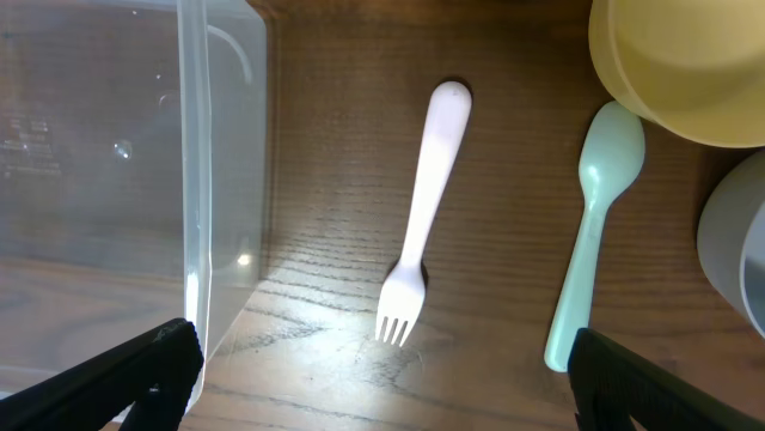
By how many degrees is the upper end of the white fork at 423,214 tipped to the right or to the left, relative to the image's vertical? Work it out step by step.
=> Ends: upper 456,82; lower 389,343
Result: right by 14 deg
